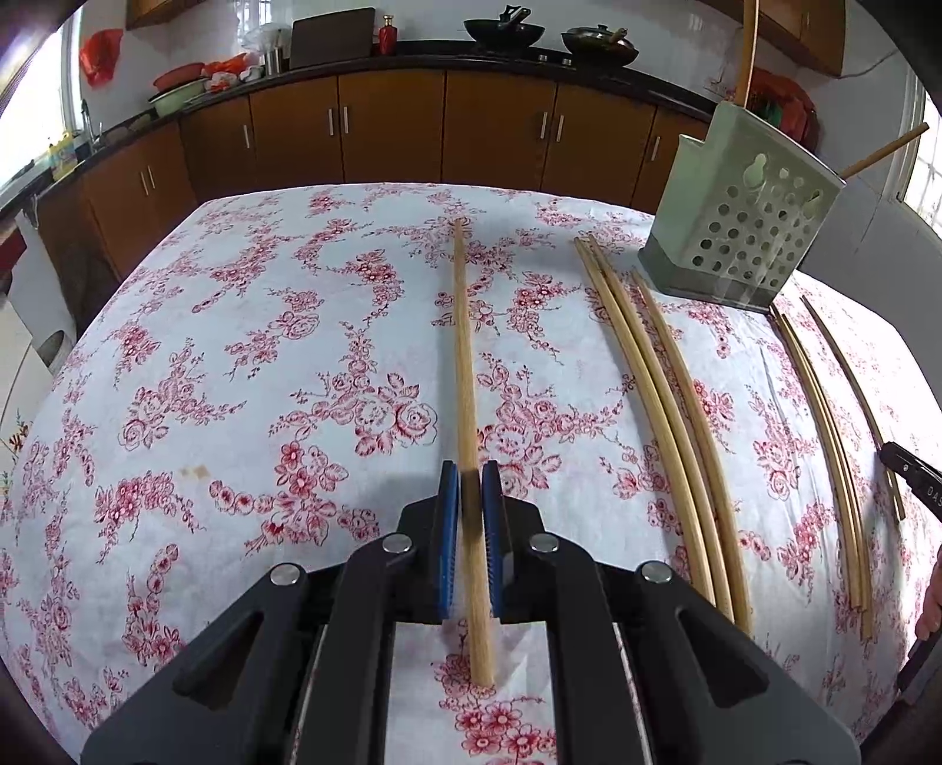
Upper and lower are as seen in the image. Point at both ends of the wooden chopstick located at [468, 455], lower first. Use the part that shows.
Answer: [481, 686] and [457, 220]
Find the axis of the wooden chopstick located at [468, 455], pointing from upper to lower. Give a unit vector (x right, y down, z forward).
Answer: [0.05, 0.76, -0.64]
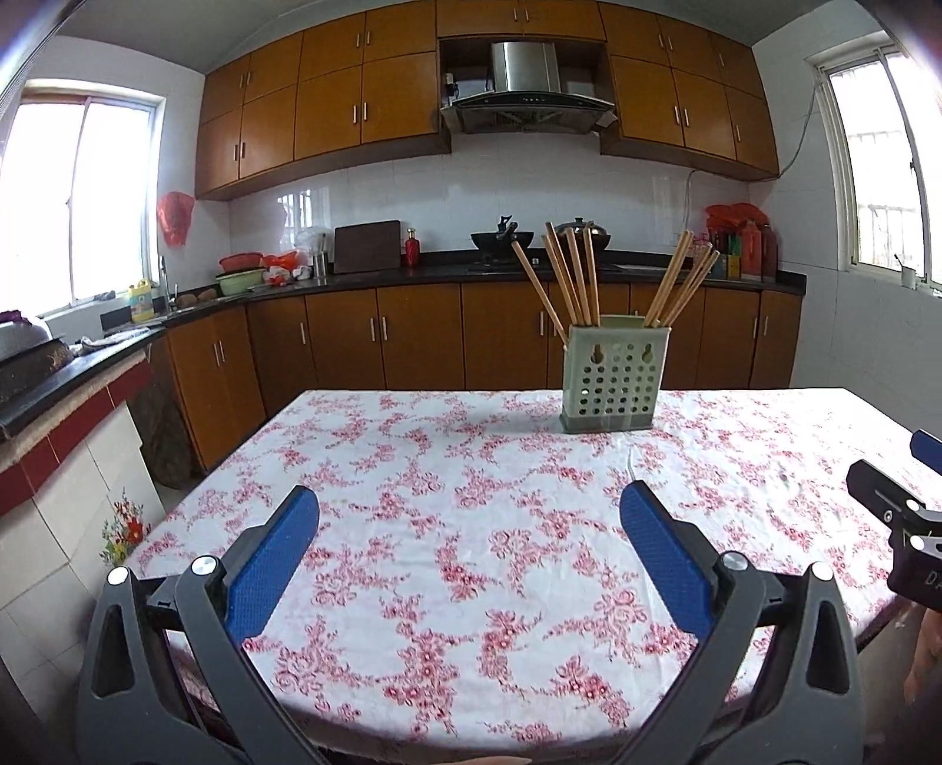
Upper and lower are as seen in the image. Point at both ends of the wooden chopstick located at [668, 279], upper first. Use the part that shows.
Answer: [689, 231] and [646, 327]
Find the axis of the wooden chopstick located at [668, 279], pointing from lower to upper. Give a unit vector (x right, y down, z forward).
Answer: [0.25, -0.79, -0.56]
